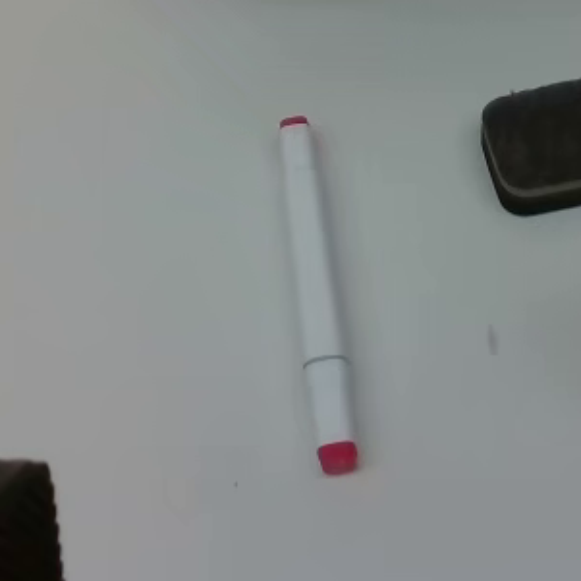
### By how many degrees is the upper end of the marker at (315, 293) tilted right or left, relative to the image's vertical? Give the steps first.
Ends: upper (292, 117); lower (339, 474)
Result: Left by 7 deg

